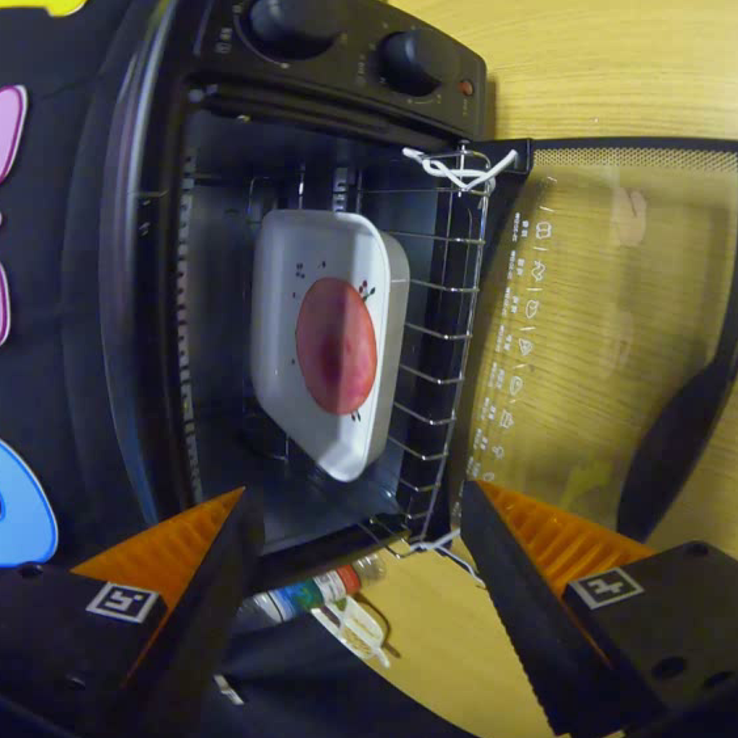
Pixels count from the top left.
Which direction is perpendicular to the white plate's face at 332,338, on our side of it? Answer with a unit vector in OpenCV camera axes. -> x=-0.77, y=0.18, z=-0.61
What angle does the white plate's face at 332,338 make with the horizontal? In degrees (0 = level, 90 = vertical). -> 4 degrees
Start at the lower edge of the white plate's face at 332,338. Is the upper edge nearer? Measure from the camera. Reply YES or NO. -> YES
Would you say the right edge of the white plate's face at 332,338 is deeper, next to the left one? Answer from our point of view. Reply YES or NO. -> NO
